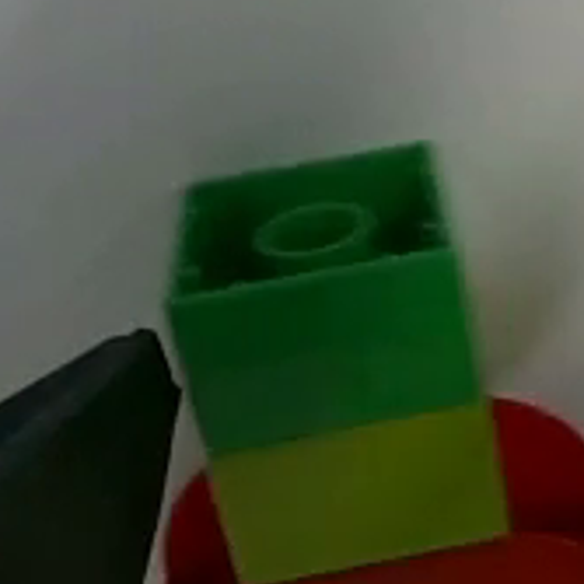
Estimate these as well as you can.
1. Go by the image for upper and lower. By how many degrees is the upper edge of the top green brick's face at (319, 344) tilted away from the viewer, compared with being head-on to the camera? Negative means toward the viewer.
-28
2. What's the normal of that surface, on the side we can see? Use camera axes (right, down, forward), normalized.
x=-0.01, y=0.44, z=-0.90
